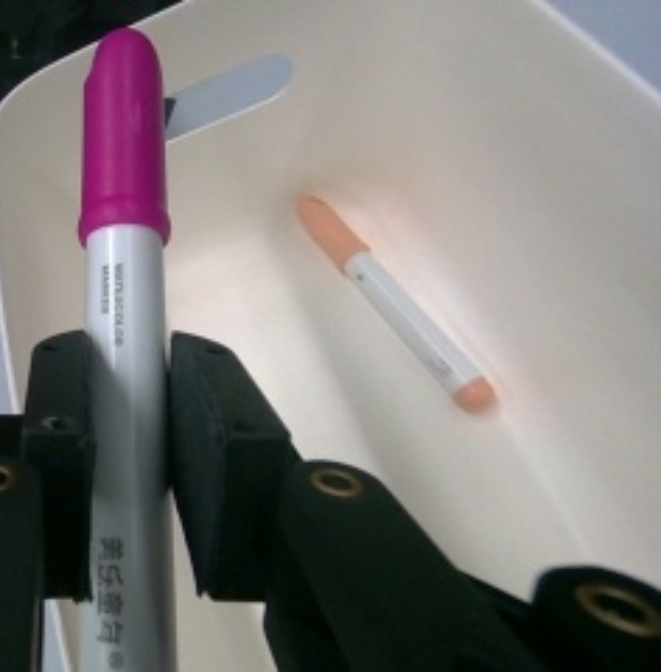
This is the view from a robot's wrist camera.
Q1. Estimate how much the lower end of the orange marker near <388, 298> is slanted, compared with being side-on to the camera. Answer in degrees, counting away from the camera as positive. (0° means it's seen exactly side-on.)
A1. -22

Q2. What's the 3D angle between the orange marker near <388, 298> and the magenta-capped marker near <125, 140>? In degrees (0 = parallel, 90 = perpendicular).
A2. 28 degrees

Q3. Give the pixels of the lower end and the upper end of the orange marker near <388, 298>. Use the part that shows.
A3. <486, 406> and <299, 201>

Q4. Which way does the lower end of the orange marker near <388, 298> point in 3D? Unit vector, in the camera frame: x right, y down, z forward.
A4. x=0.55, y=0.75, z=-0.37

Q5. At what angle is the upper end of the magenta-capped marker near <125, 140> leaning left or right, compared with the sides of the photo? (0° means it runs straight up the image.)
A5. 0 degrees

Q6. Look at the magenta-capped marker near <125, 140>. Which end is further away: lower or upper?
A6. upper

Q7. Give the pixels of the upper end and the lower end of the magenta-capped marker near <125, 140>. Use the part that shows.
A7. <126, 29> and <124, 242>

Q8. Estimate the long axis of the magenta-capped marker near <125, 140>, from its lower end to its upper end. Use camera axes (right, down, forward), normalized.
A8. x=-0.11, y=-0.93, z=0.35

